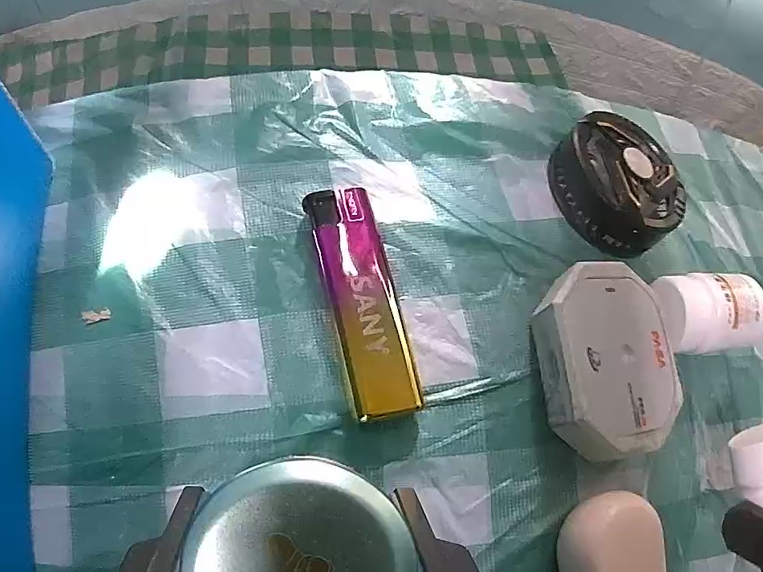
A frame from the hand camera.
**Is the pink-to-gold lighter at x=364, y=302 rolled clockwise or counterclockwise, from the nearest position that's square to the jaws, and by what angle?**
12° CCW

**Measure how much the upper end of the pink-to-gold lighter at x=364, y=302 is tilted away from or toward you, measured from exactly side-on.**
18° away

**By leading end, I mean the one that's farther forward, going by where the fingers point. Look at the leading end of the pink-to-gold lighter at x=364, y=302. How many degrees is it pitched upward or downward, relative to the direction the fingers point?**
63° up

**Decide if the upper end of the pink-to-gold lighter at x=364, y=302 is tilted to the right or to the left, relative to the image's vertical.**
left

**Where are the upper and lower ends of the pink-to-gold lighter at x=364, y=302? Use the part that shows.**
x=334, y=186 and x=391, y=418

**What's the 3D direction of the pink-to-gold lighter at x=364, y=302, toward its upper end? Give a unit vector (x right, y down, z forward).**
(-0.24, -0.92, 0.32)

